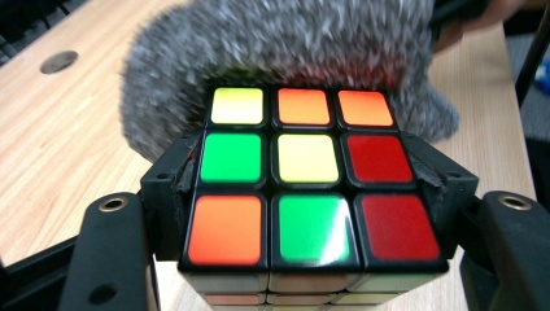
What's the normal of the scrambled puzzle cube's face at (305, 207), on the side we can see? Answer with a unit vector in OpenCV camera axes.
x=0.04, y=-0.63, z=-0.78
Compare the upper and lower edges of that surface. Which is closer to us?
Lower
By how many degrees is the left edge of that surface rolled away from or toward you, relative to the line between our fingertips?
Toward by 2 degrees
